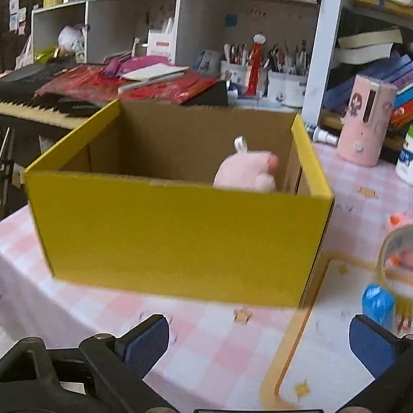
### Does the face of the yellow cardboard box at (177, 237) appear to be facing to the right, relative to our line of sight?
nope

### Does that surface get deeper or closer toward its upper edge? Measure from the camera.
closer

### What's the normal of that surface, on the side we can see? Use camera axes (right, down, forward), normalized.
[-0.12, 0.54, -0.83]

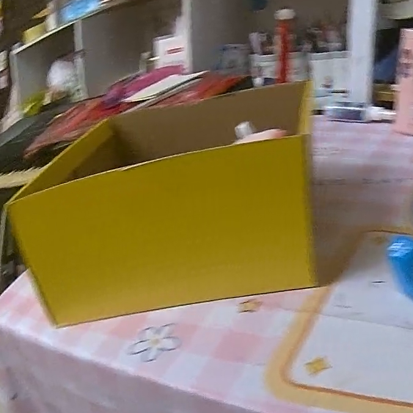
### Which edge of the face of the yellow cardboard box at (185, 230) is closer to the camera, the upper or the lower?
upper

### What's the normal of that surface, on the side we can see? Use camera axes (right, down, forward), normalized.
[-0.17, 0.44, -0.88]

